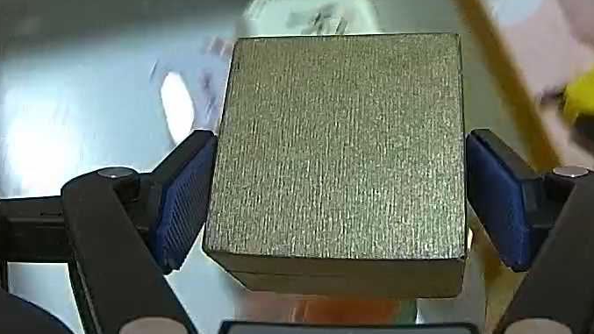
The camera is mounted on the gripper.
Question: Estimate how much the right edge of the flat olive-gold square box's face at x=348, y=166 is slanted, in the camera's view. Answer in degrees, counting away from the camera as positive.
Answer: -7

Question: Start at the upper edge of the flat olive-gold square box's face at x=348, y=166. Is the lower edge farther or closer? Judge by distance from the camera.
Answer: closer

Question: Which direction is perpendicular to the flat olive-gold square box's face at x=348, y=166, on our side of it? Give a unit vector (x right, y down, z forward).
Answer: [-0.17, -0.45, -0.88]

